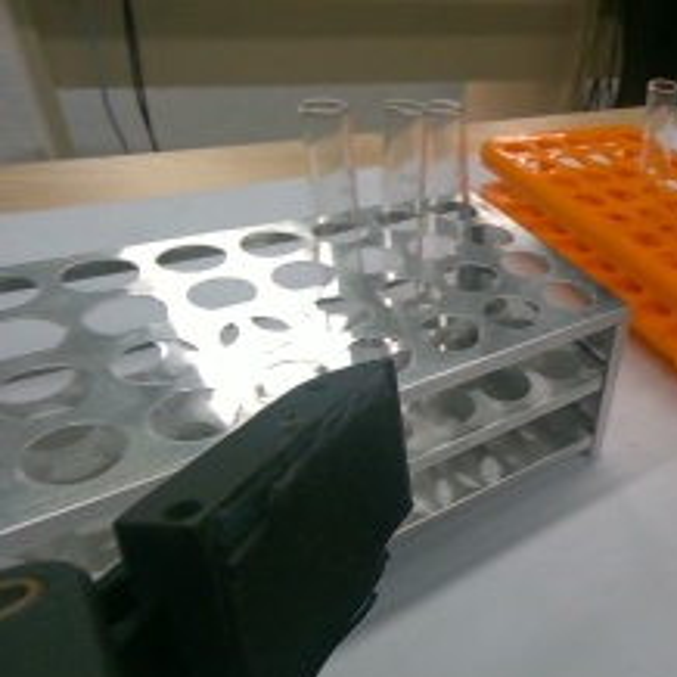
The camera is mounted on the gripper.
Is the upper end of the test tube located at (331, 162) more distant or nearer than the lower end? nearer
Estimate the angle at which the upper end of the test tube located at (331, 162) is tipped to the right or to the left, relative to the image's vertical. to the left by 5 degrees
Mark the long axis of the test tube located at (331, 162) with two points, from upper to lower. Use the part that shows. (325, 99) and (336, 222)
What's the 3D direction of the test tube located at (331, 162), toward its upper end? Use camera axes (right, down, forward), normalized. [-0.06, -0.78, -0.63]
